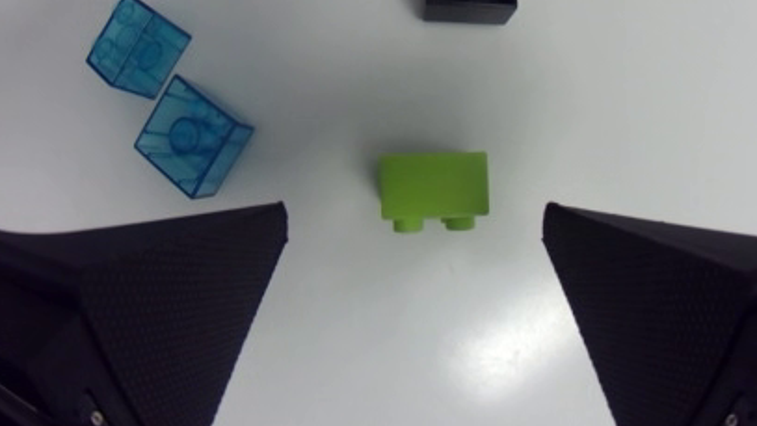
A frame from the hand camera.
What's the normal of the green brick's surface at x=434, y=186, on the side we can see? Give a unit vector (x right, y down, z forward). [-0.05, 0.11, -0.99]
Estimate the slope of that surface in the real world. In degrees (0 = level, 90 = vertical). 0 deg
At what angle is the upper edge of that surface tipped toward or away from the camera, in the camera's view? 3 deg toward the camera
